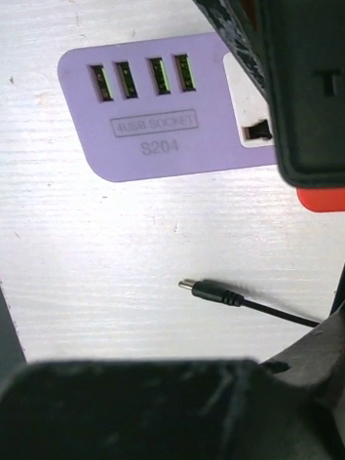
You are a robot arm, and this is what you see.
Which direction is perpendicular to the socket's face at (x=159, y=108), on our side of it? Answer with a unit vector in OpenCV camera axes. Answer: (-0.51, 0.32, -0.80)
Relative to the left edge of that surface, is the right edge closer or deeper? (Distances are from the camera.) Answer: closer
